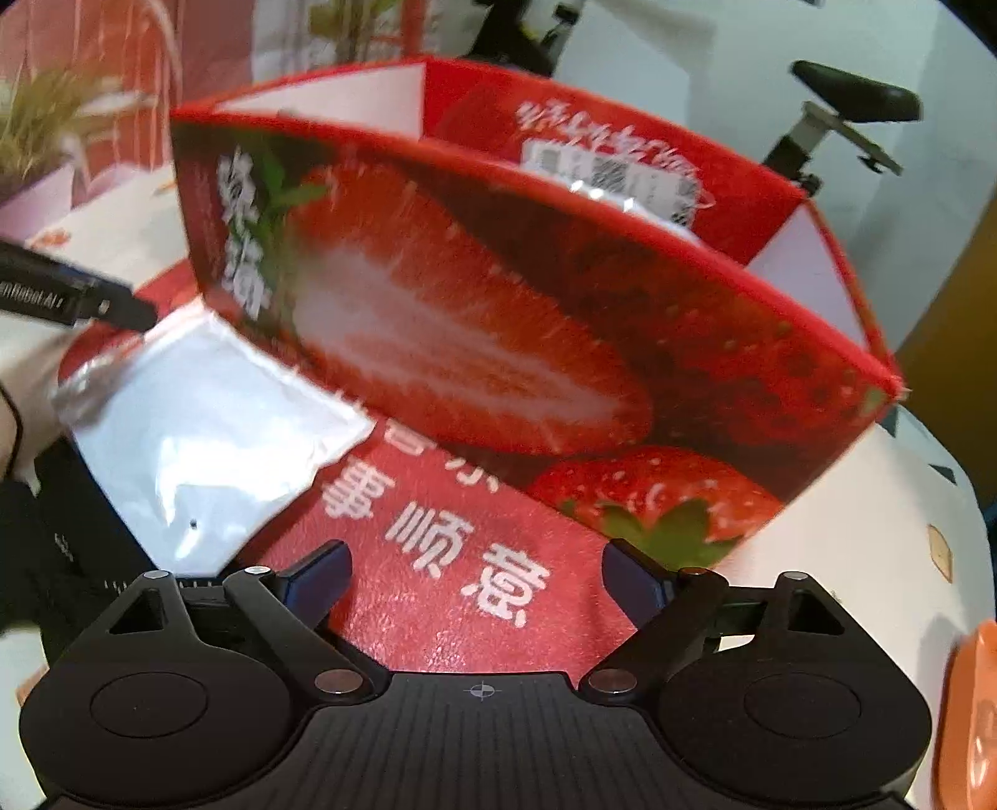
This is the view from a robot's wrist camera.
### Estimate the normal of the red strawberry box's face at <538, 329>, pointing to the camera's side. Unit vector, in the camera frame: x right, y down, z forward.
x=-0.45, y=0.60, z=-0.66

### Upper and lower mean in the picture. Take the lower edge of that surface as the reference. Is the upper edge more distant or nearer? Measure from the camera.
nearer

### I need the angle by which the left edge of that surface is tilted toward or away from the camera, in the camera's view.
26° away from the camera

